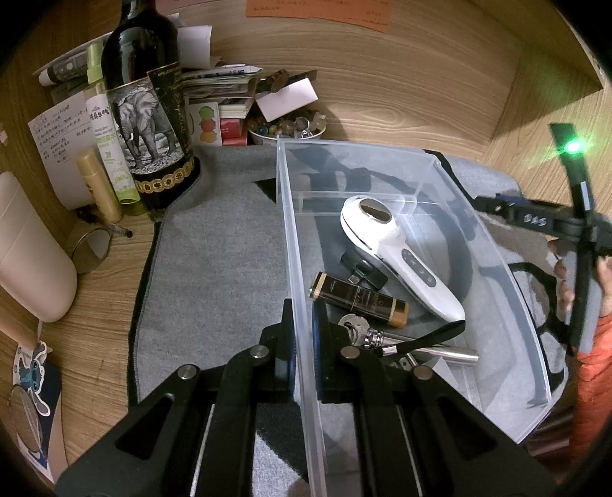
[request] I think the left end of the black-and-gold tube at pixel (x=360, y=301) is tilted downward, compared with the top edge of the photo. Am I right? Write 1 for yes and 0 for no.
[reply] 0
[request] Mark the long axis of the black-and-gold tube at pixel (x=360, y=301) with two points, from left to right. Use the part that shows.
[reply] (x=312, y=283) and (x=409, y=317)
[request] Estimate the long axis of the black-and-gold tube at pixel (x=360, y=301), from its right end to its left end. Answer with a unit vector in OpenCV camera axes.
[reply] x=-0.93, y=-0.33, z=0.15
